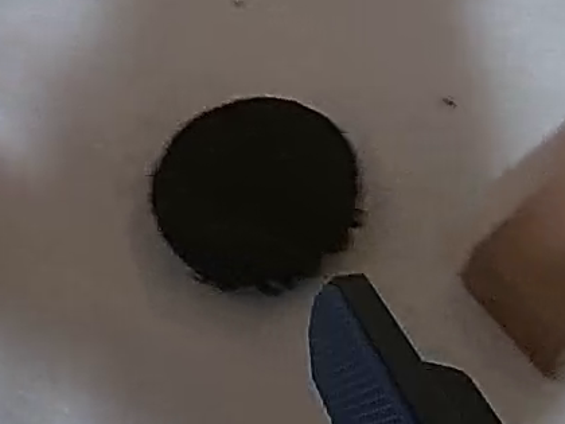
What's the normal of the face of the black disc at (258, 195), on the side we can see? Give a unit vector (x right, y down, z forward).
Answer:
(-0.01, -0.43, -0.90)
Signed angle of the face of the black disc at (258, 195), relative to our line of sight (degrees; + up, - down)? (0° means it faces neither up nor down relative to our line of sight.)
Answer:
26
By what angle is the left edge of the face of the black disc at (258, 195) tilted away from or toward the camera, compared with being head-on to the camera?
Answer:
away from the camera by 3 deg
